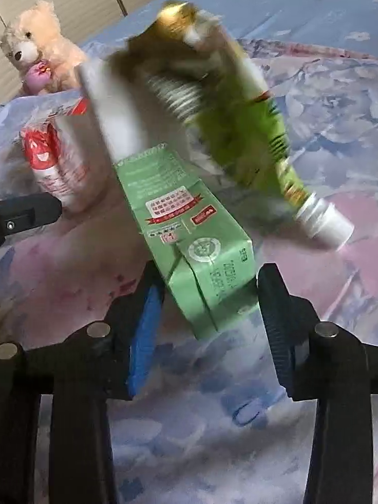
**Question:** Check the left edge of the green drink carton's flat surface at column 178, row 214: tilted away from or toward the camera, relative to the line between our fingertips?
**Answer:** away

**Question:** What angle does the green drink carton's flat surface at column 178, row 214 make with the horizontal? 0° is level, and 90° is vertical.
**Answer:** 8°

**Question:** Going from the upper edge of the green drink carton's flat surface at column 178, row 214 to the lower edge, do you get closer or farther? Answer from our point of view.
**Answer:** closer

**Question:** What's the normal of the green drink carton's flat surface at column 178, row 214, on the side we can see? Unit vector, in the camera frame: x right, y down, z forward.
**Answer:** x=-0.23, y=-0.59, z=-0.77

